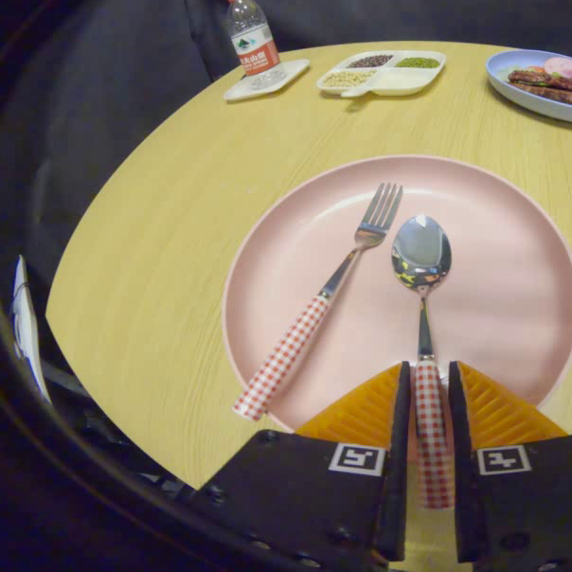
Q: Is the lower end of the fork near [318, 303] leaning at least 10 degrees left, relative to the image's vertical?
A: yes
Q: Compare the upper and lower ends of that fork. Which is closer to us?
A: the lower end
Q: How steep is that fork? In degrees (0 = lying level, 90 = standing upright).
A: 11 degrees
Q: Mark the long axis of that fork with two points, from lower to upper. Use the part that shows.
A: [247, 418] and [404, 188]
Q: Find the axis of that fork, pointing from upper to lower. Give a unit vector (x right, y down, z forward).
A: x=-0.56, y=0.78, z=-0.28
